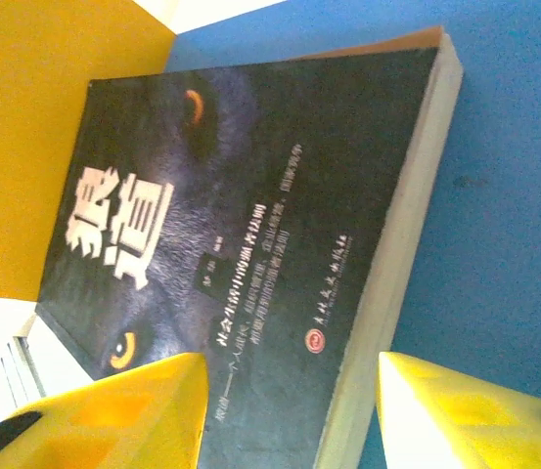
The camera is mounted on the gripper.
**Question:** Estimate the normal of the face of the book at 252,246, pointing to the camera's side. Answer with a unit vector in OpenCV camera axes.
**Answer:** [-0.65, -0.19, -0.74]

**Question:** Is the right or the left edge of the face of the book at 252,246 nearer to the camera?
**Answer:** right

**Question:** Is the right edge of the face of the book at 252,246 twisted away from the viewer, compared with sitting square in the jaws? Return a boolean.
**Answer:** false

